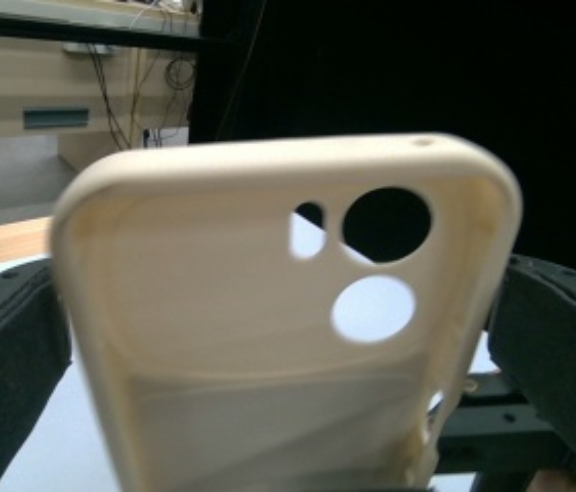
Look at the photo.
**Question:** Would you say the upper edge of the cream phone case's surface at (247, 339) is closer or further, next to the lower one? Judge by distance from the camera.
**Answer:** Closer.

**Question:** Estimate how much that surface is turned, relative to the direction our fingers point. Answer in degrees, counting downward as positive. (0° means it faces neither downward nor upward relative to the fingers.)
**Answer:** 11

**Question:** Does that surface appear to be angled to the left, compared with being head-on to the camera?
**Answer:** Nope.

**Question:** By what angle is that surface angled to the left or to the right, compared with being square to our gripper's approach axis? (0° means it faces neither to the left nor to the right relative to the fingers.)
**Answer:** To the right by 7 degrees.

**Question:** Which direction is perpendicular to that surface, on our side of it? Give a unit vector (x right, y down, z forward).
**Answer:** [0.23, 0.49, -0.84]

